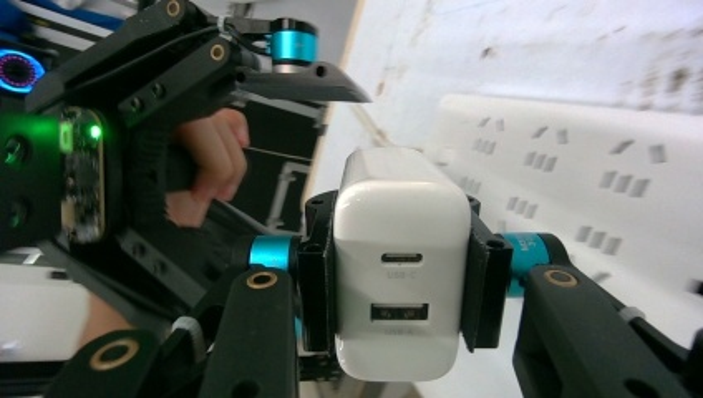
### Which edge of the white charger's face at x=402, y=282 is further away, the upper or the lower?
The lower edge.

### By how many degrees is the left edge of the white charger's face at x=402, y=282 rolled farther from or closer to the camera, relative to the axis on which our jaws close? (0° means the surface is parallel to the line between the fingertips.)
Farther from the camera by 1°.

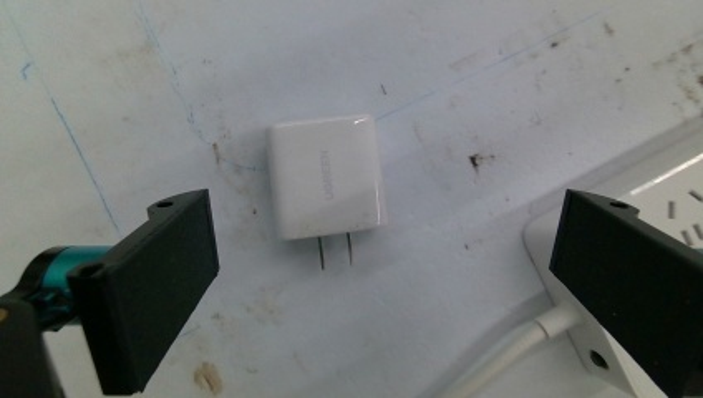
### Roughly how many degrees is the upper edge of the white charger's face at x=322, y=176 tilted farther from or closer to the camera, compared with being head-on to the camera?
Farther from the camera by 9°.

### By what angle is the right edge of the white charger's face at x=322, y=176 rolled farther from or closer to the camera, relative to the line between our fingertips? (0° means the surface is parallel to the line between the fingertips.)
Farther from the camera by 4°.

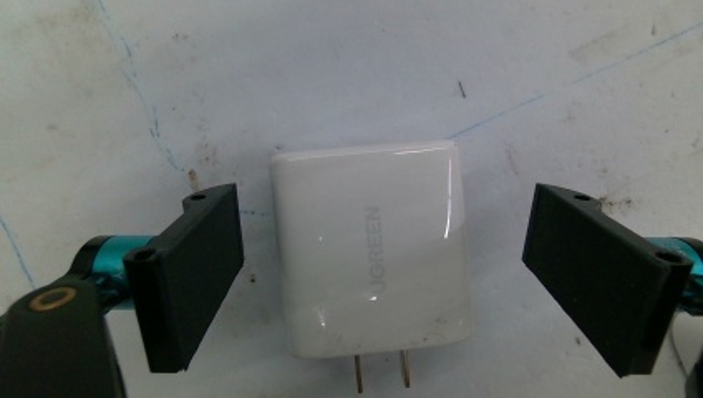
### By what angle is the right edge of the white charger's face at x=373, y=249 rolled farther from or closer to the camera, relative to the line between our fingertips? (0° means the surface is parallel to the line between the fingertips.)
Farther from the camera by 1°.

